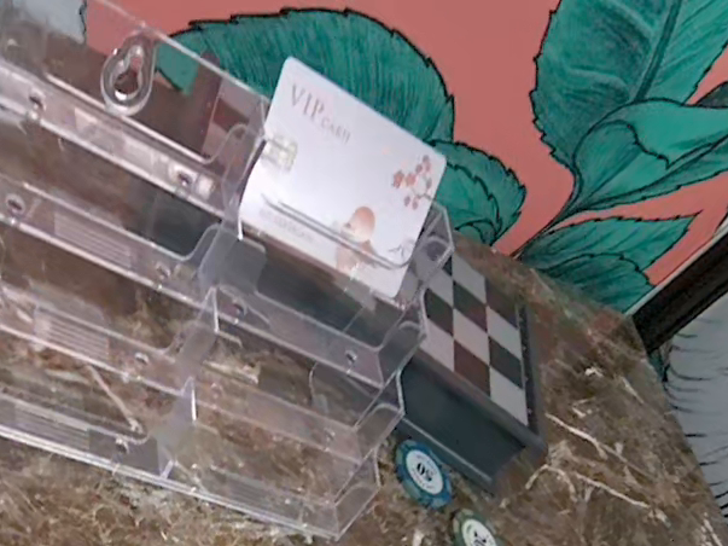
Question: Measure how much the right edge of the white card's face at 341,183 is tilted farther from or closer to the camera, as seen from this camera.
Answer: 32 degrees farther from the camera

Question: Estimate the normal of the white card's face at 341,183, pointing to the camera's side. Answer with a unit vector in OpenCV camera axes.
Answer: (0.55, 0.08, -0.83)

